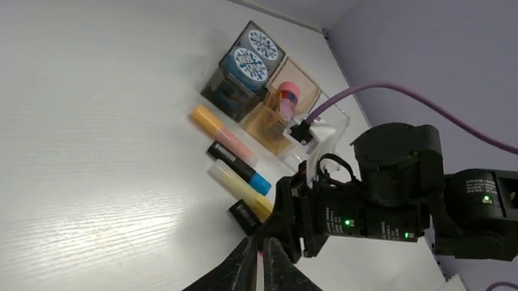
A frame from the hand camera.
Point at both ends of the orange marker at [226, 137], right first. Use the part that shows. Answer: [256, 163] and [194, 109]
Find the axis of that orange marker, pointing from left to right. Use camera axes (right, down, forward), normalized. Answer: [0.73, 0.66, 0.19]
